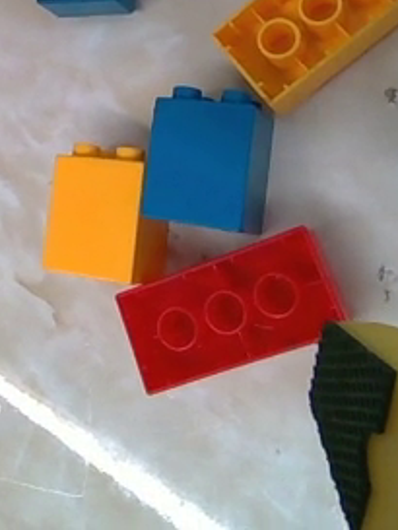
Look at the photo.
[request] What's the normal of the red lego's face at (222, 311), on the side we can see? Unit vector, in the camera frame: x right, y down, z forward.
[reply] x=-0.26, y=0.02, z=-0.97
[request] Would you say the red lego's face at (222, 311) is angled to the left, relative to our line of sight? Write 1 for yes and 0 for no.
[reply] 1
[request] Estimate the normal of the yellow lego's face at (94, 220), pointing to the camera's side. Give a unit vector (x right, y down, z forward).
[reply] x=-0.28, y=0.00, z=-0.96
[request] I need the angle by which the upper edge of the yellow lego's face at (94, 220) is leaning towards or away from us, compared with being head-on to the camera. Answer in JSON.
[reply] {"direction": "away", "degrees": 3}
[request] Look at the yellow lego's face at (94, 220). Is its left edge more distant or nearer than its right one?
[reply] More distant
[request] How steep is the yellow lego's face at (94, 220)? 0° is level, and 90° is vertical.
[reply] 1 degree
